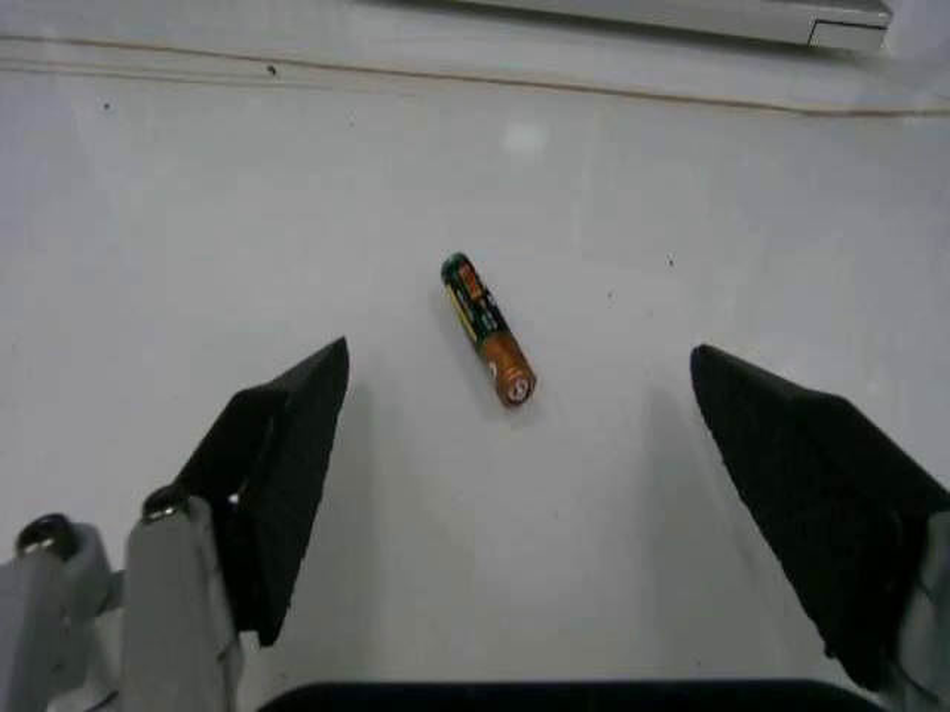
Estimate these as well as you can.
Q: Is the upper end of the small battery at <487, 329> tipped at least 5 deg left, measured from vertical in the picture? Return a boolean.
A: true
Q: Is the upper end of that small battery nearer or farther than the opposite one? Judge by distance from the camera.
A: farther
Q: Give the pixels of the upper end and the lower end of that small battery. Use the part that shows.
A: <448, 257> and <526, 400>
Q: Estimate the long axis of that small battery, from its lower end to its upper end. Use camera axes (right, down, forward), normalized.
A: (-0.47, -0.70, 0.54)
